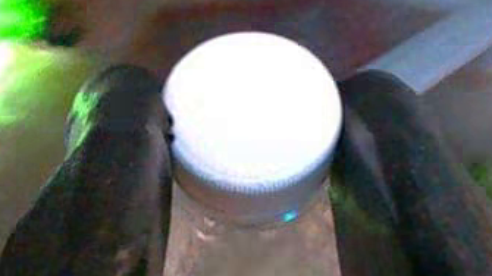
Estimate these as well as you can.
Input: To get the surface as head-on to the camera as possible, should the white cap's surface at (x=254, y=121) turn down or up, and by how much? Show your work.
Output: Normal (right, down, forward): [-0.01, -0.42, -0.91]
Result: turn it down by 27 degrees
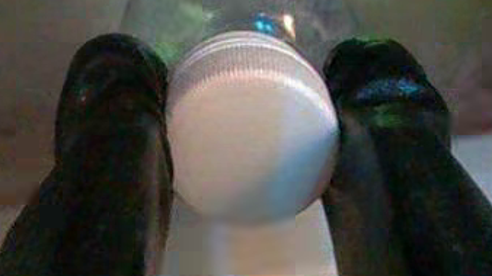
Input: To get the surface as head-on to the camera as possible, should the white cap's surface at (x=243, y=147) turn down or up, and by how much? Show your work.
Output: Normal (right, down, forward): [-0.01, 0.34, -0.94]
Result: turn it up by 21 degrees
